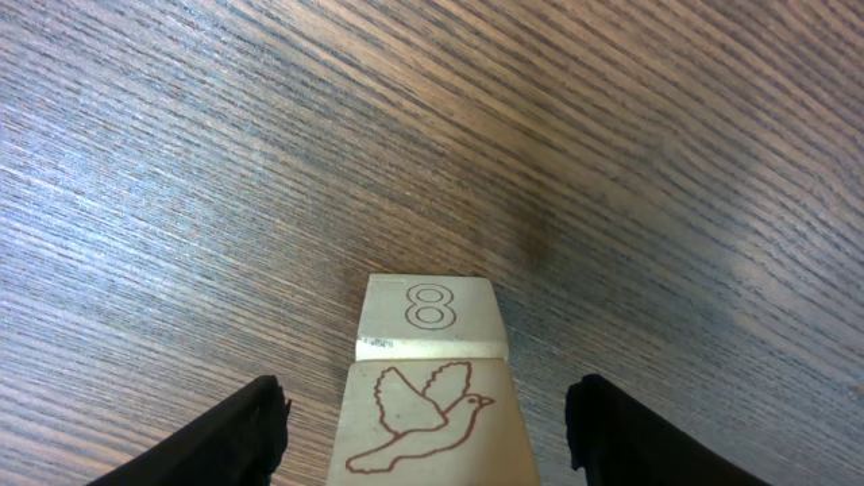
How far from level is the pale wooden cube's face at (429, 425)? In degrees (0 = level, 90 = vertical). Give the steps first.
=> Normal (right, down, forward): [0.02, -0.91, -0.42]
Up: [0.02, 0.40, -0.92]
Result: 89°
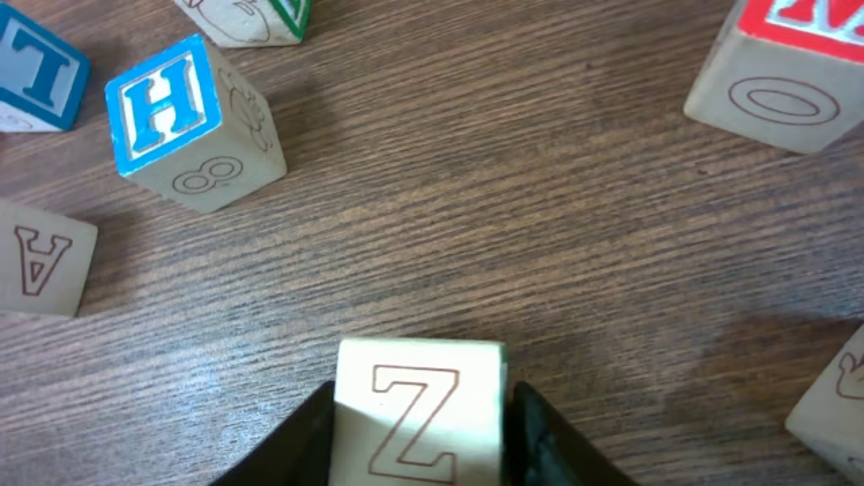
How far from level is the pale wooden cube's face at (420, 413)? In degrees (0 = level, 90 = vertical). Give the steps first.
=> Normal (right, down, forward): [-0.16, -0.23, -0.96]
Up: [-0.21, -0.25, -0.95]
Result: 3°
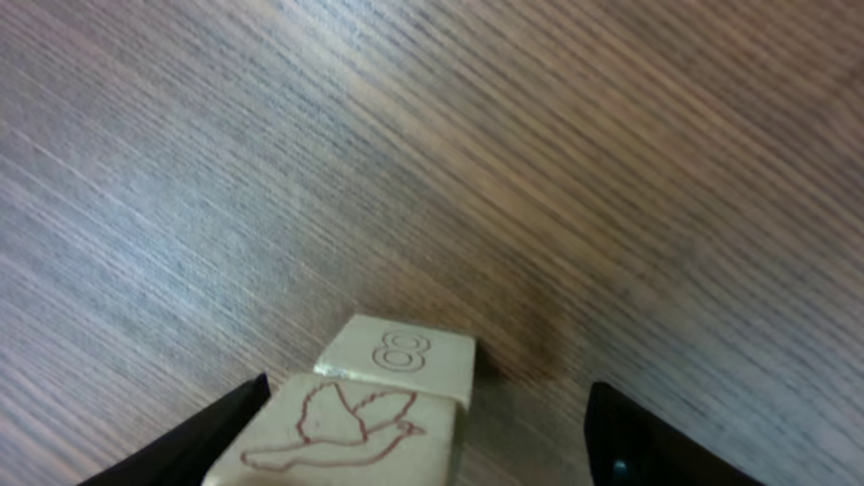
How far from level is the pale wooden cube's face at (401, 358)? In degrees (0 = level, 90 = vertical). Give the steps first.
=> Normal (right, down, forward): [0.17, -0.95, -0.28]
Up: [-0.12, 0.21, -0.97]
Result: 87°
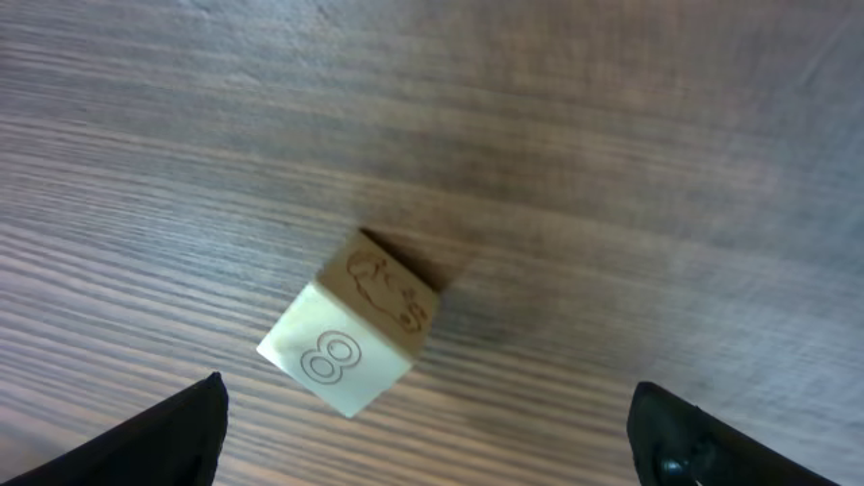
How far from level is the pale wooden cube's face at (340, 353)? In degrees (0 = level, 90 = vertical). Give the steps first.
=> Normal (right, down, forward): [-0.21, 0.40, -0.89]
Up: [-0.21, 0.45, -0.87]
Result: 3°
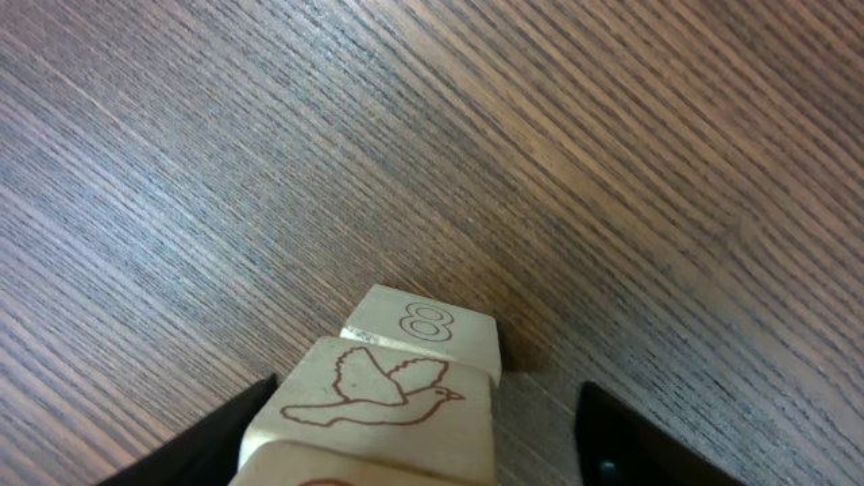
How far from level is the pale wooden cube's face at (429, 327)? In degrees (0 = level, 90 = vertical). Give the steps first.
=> Normal (right, down, forward): [0.26, -0.94, -0.21]
Up: [-0.09, 0.21, -0.97]
Result: 89°
